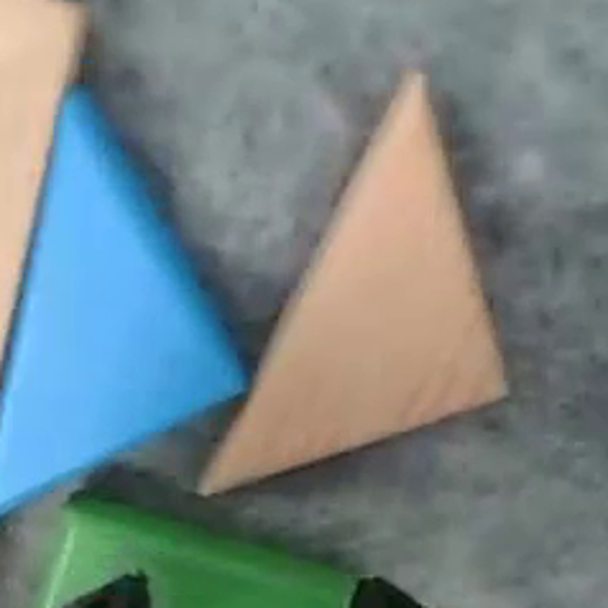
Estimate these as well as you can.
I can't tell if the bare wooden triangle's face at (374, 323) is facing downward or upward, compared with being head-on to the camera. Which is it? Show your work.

Normal (right, down, forward): [0.05, 0.18, -0.98]
Result: Down

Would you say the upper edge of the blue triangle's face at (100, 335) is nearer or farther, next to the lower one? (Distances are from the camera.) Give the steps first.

Normal (right, down, forward): [0.05, 0.20, -0.98]
Result: Nearer

